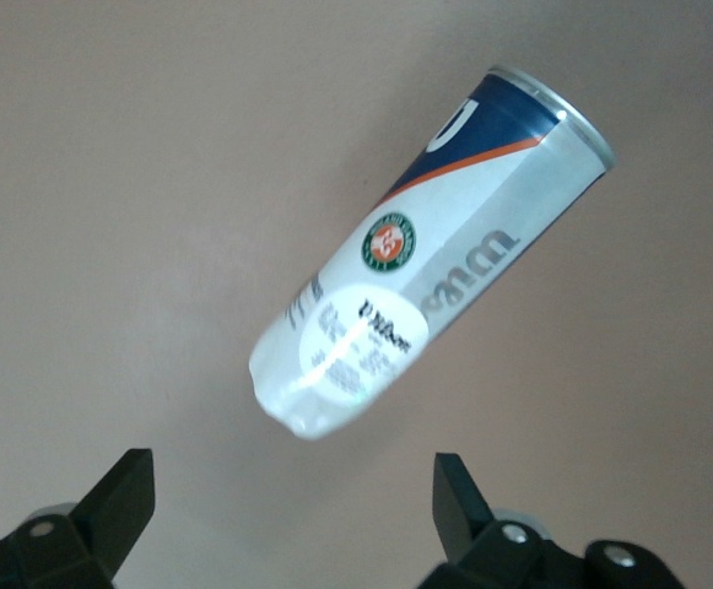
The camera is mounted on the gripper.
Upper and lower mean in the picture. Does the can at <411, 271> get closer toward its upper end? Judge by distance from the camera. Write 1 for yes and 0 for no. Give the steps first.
Ends: upper <563, 98>; lower <277, 422>
Axis, lower to upper (right, down, forward): x=0.62, y=-0.73, z=-0.29
Result: 1
